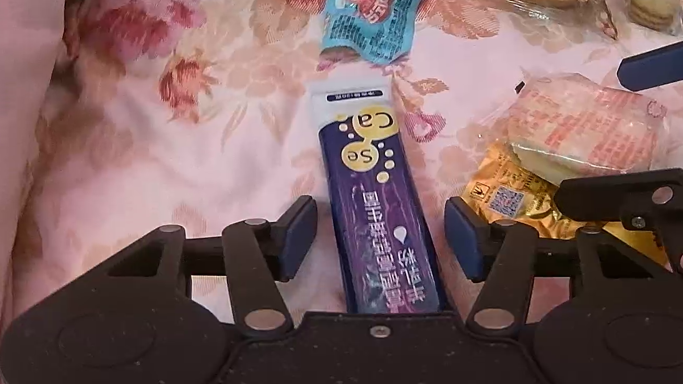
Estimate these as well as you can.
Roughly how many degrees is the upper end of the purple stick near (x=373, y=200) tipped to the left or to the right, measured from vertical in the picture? Left by 12°
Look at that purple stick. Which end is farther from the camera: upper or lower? Upper
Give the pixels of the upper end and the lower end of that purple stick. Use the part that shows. (x=348, y=77) and (x=399, y=322)
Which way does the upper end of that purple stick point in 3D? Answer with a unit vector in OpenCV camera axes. (-0.12, -0.83, 0.55)
